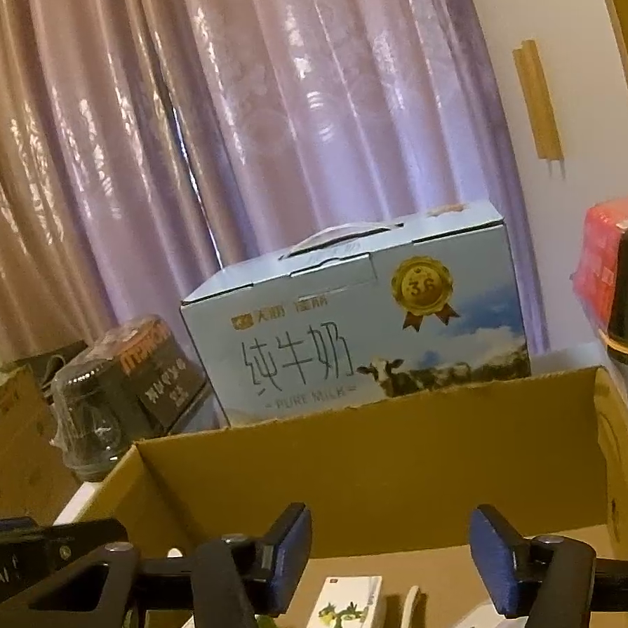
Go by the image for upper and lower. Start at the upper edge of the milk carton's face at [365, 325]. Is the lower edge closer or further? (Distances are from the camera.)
Further.
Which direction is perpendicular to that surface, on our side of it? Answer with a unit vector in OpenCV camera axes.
[-0.21, 0.32, -0.92]
